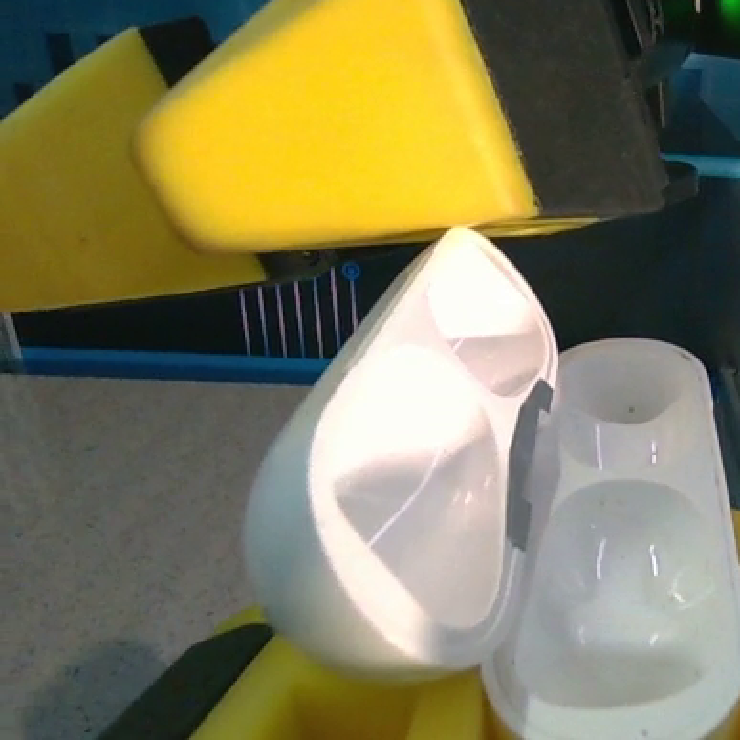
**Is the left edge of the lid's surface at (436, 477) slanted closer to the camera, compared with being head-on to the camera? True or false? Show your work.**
Normal (right, down, forward): x=0.67, y=-0.43, z=-0.60
Result: True

